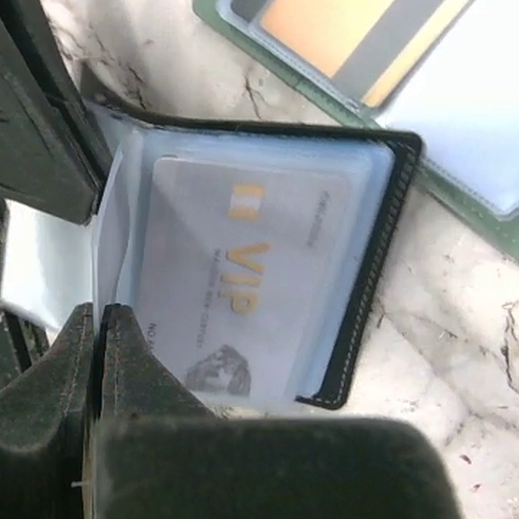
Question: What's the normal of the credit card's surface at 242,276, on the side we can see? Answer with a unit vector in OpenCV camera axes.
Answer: [0.09, 0.40, -0.91]

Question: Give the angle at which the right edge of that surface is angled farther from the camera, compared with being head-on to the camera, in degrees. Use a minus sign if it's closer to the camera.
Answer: 4

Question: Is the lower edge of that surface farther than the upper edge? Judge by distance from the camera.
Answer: yep

